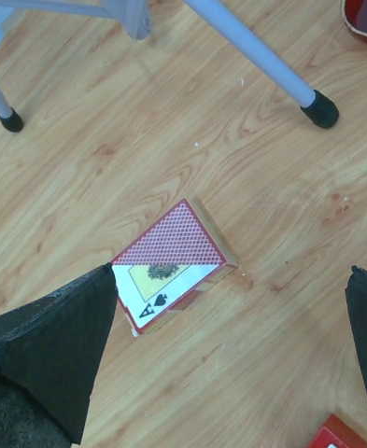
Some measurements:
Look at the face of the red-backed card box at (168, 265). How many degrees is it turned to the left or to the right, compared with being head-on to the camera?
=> 31 degrees to the left
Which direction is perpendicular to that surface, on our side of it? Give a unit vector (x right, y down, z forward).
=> (-0.49, -0.20, -0.85)
